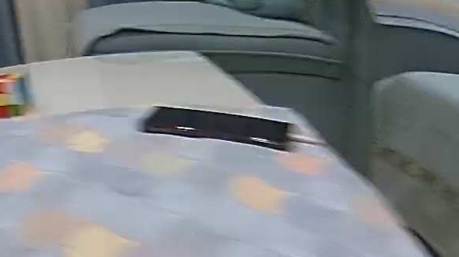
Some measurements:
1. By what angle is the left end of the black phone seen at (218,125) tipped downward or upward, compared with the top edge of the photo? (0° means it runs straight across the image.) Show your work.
Ends: left (141,117); right (294,137)
Result: Upward by 7°.
